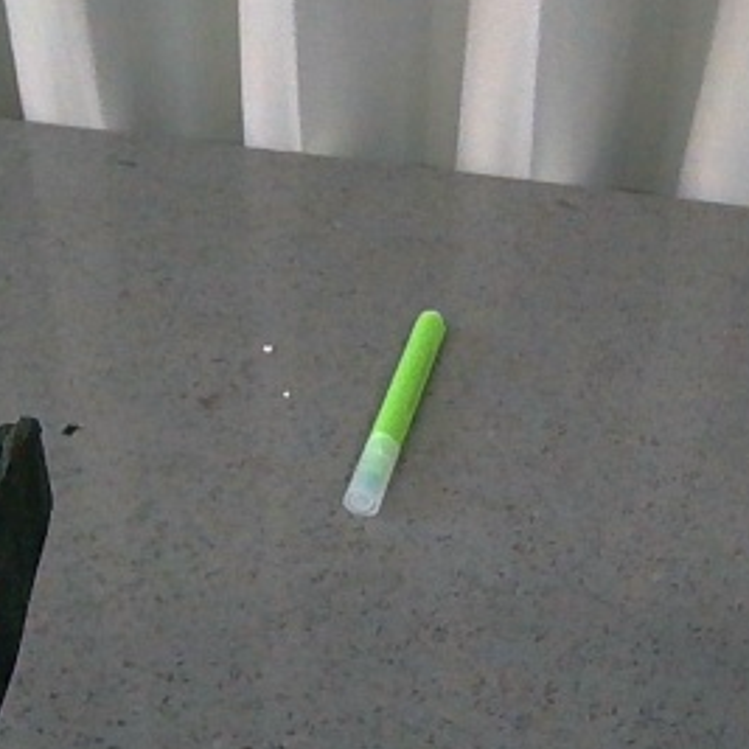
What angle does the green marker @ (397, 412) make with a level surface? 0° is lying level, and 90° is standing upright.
2 deg

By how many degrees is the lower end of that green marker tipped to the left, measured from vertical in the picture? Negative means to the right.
22

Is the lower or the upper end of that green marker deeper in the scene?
The upper end

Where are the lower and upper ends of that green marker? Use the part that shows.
(355, 513) and (437, 313)

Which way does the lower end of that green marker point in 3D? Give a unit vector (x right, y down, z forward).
x=-0.28, y=0.62, z=-0.73

